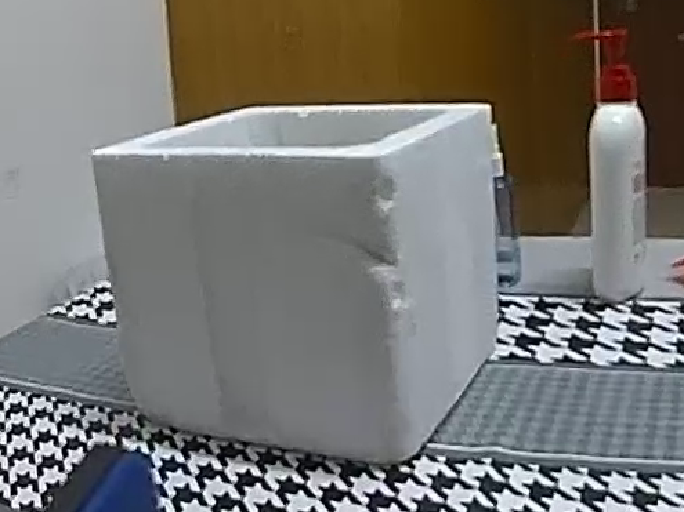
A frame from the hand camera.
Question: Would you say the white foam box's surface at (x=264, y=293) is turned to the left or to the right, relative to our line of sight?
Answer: to the left

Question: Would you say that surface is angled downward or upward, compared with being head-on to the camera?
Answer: downward

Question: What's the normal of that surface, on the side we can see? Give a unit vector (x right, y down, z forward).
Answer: (-0.42, 0.29, -0.86)

